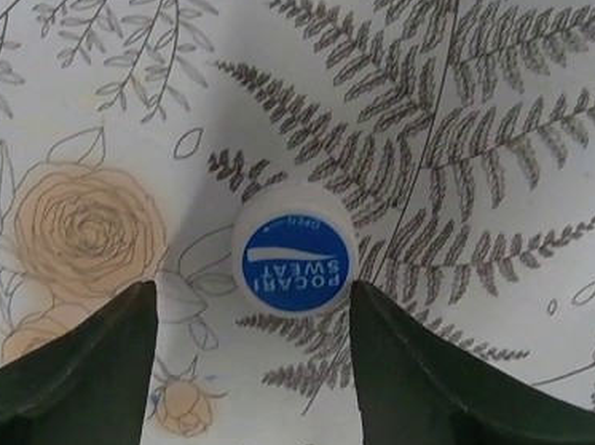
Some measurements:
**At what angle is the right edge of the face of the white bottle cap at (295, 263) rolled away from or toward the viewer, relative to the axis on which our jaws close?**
away by 5°

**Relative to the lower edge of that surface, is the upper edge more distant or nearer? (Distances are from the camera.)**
nearer

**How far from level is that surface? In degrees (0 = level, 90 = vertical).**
8°

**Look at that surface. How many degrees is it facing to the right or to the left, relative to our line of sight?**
right by 9°

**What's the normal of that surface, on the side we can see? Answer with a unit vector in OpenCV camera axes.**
x=0.15, y=0.28, z=-0.95

